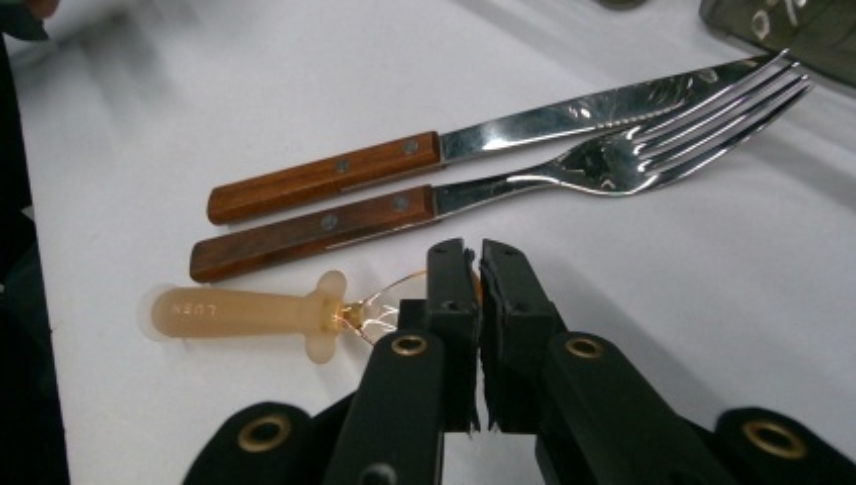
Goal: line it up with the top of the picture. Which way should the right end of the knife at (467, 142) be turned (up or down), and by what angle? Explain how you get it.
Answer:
Ends: right (779, 66); left (205, 208)
Result: turn it 14° down
